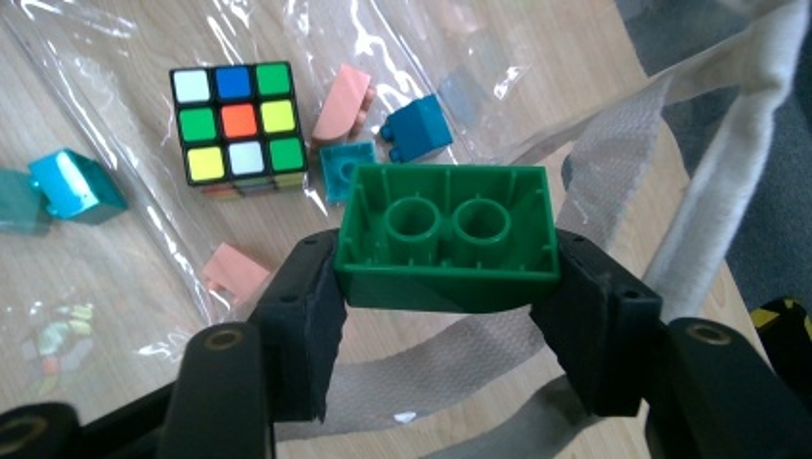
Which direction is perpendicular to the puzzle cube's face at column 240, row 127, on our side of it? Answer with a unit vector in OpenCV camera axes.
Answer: [0.23, -0.04, -0.97]
